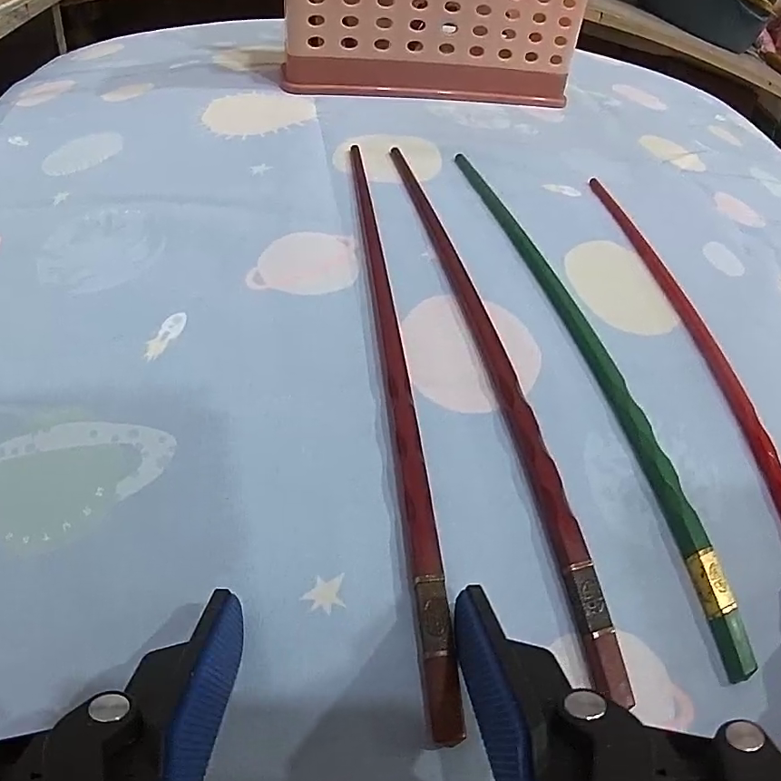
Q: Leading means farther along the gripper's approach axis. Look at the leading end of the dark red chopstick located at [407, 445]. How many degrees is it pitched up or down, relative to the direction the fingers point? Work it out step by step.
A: Ends: upper [354, 147]; lower [447, 745]
Axis, lower to upper (right, down, forward): x=-0.12, y=-0.79, z=0.60
Fingers: x=-0.09, y=-0.16, z=0.98
Result: 43° up.
